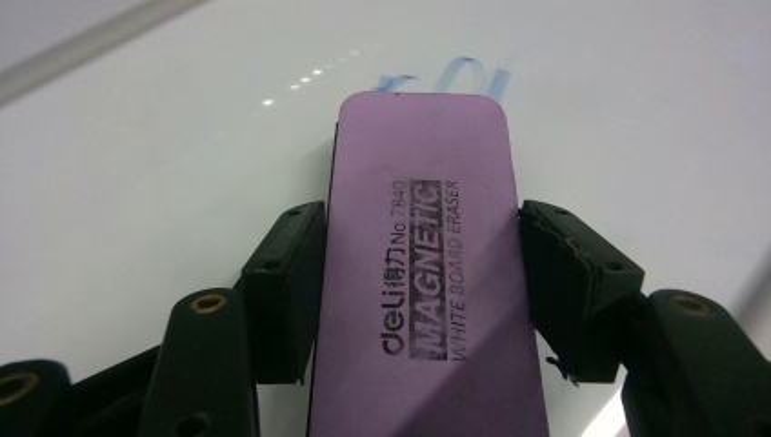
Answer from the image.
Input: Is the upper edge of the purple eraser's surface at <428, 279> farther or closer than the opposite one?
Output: Farther
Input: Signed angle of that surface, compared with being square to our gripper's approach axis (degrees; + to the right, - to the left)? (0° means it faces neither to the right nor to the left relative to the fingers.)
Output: 1
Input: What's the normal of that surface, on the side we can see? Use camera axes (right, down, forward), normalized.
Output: (0.01, -0.42, -0.91)
